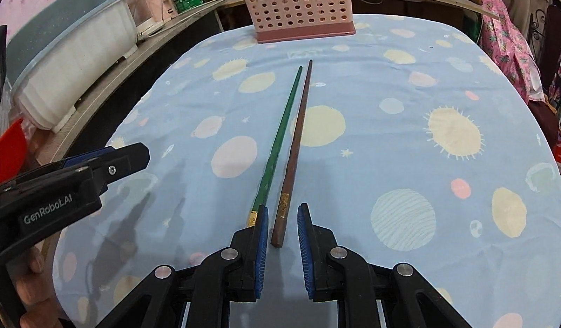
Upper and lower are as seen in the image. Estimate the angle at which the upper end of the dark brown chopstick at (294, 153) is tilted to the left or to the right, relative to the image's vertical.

To the right by 11°

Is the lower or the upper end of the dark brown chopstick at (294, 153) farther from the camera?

The upper end

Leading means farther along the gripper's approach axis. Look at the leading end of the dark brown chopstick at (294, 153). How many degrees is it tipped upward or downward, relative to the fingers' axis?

Upward by 39°

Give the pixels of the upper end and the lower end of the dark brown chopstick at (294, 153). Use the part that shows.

(311, 59) and (275, 247)

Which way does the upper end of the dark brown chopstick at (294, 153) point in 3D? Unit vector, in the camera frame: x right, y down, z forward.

[0.19, -0.81, 0.56]

